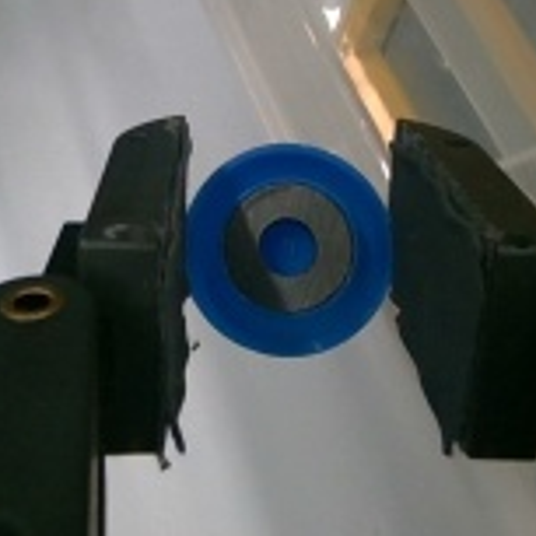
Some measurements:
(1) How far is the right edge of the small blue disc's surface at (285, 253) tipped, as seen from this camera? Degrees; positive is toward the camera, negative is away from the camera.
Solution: -2
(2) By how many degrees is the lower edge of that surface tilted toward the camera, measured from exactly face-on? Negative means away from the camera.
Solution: -1
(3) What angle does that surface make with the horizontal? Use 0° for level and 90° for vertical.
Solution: 20°
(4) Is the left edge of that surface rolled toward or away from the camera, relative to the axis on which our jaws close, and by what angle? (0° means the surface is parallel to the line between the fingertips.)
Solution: away by 3°
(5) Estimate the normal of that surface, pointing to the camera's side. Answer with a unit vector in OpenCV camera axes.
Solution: [0.02, 0.04, -1.00]
